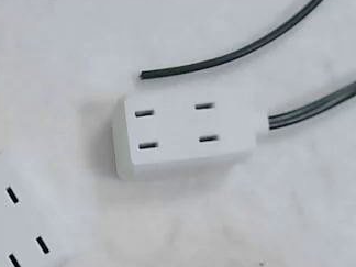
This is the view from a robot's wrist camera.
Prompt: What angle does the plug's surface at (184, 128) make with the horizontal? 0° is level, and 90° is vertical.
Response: 2 degrees

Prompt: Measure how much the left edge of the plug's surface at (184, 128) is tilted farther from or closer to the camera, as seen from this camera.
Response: 16 degrees closer to the camera

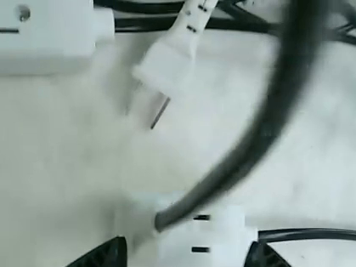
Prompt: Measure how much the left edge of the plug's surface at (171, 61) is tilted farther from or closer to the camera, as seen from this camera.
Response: 3 degrees closer to the camera

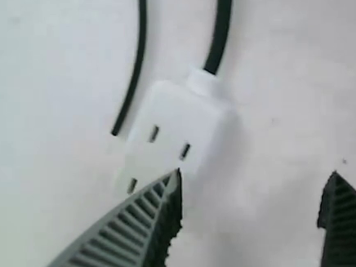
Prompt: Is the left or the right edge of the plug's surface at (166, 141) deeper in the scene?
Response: the left edge

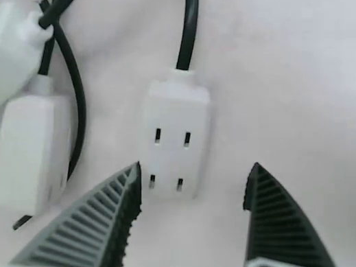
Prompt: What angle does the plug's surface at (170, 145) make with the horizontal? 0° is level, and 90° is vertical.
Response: 2 degrees

